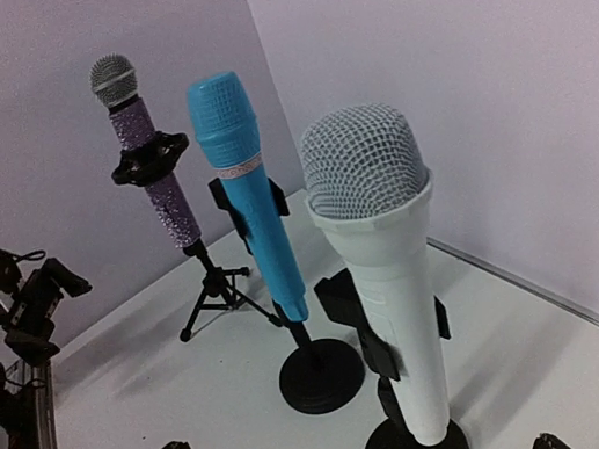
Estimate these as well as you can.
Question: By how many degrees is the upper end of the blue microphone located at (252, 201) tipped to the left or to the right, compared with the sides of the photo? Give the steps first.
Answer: Ends: upper (206, 78); lower (303, 321)
Result: 22° to the left.

